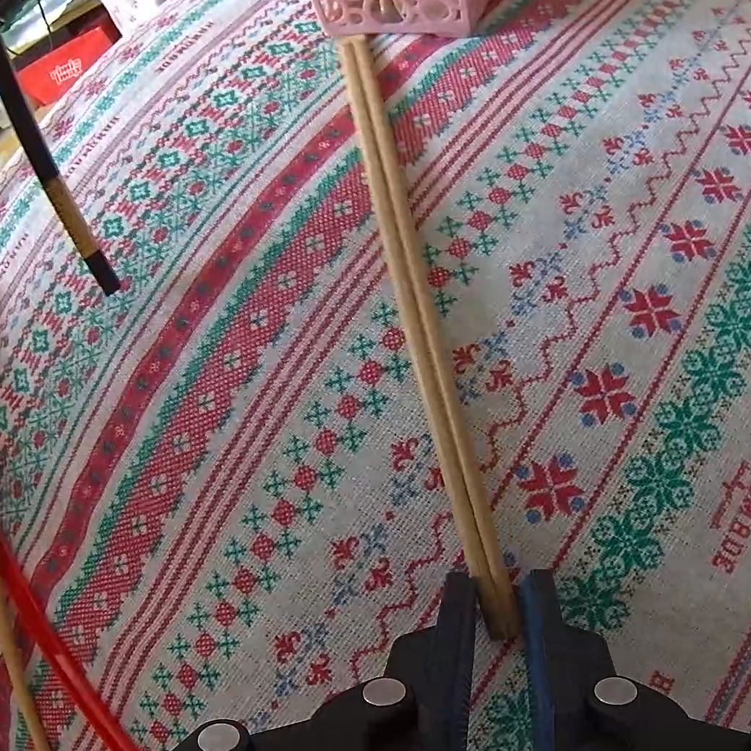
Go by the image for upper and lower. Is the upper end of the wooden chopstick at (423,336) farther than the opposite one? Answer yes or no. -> yes
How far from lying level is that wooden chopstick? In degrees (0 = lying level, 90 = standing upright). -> 0 deg
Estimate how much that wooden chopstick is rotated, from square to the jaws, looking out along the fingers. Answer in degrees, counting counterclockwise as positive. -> 18
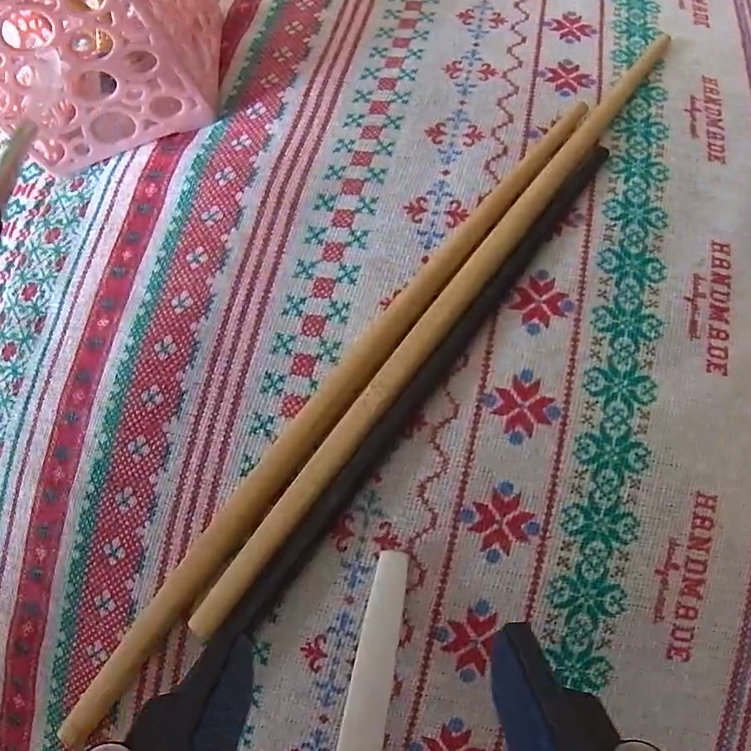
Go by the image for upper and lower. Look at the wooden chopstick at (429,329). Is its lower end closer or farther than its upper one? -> closer
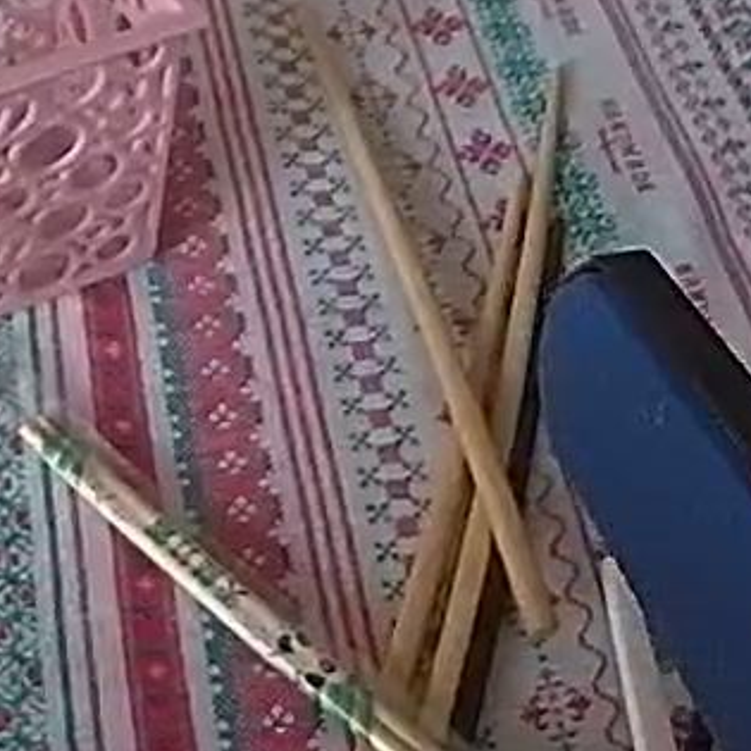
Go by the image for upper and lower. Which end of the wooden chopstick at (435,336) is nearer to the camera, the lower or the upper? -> the lower end
